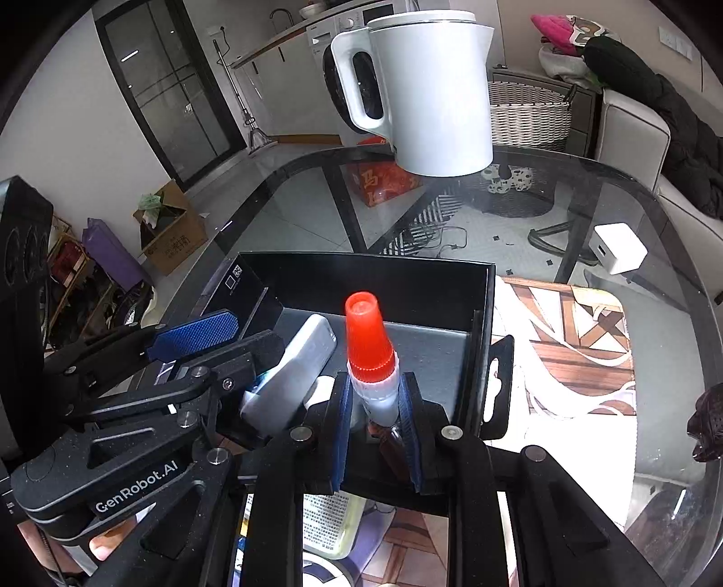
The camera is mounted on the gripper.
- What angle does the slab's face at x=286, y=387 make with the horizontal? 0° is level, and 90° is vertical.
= 78 degrees
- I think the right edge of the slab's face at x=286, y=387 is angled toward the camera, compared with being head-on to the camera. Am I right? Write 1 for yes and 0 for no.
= 0
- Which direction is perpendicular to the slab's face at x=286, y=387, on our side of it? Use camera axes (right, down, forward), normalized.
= (0.81, 0.05, -0.58)
